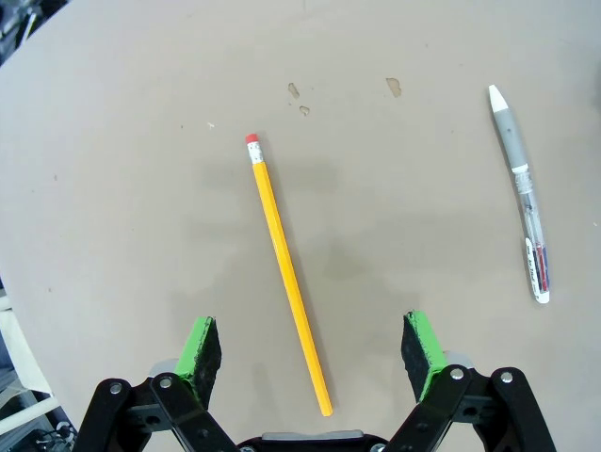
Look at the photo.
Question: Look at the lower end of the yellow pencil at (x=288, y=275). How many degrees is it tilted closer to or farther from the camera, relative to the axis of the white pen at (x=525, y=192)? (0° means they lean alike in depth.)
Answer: 0 degrees

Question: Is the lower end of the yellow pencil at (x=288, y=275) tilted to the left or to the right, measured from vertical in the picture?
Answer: Right

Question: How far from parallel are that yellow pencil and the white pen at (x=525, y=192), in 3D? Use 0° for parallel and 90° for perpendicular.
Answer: 4 degrees

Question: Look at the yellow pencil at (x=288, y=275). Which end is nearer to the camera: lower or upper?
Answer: Upper

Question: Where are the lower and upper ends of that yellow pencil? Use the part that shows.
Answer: (x=328, y=415) and (x=250, y=134)

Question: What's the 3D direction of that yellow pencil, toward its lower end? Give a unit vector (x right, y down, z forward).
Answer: (0.25, 0.96, 0.09)

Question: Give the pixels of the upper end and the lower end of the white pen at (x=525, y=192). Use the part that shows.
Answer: (x=492, y=84) and (x=541, y=303)

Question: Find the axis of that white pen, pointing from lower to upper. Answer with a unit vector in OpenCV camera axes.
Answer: (-0.32, -0.94, -0.10)

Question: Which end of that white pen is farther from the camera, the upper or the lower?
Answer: Lower

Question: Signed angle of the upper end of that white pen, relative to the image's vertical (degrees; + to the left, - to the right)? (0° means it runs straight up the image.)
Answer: 13

